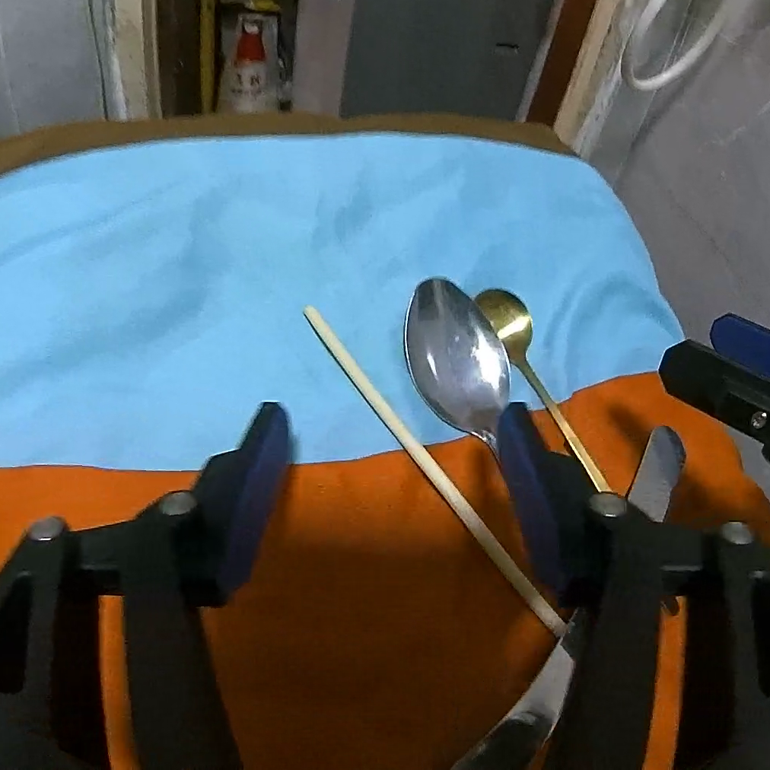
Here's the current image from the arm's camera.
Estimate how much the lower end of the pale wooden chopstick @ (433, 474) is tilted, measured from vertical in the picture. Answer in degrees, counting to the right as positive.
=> 38
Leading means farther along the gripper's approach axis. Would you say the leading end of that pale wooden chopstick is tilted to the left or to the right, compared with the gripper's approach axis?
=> to the left
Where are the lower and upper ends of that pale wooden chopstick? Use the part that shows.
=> (565, 632) and (307, 306)
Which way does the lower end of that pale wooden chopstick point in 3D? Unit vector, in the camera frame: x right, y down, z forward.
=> x=0.58, y=0.76, z=-0.28
